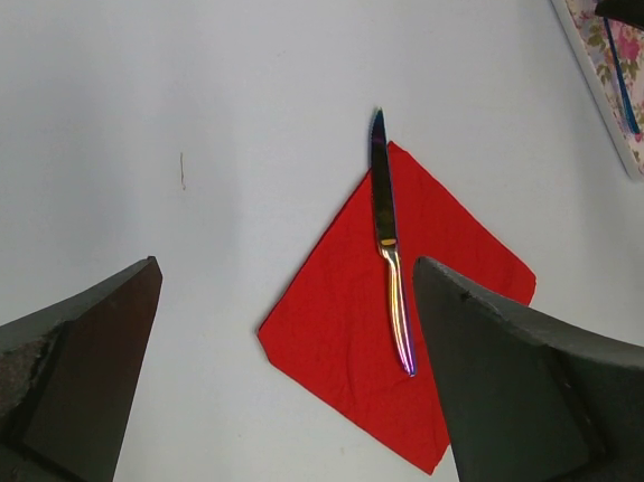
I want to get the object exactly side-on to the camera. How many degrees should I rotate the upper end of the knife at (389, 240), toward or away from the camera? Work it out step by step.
Ends: upper (372, 110); lower (406, 376)
Axis, lower to upper (right, down, forward): (-0.13, -0.99, -0.09)
Result: turn it away from the camera by 7°

